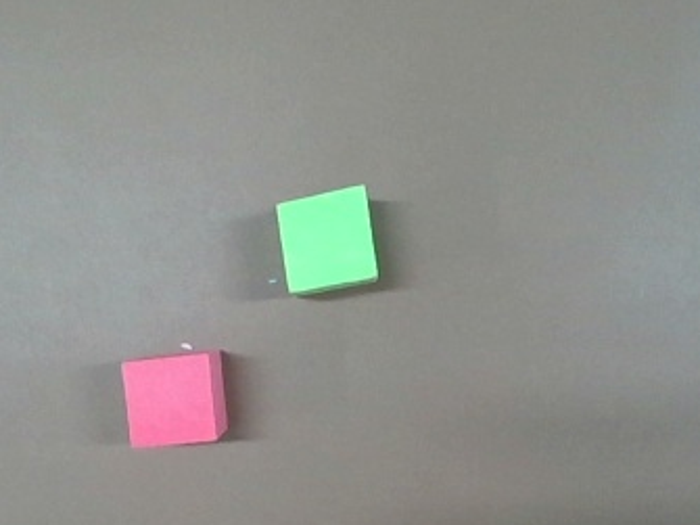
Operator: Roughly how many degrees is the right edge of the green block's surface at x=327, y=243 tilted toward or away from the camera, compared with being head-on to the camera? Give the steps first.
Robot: Normal (right, down, forward): x=0.00, y=-0.08, z=-1.00
Result: 1° toward the camera
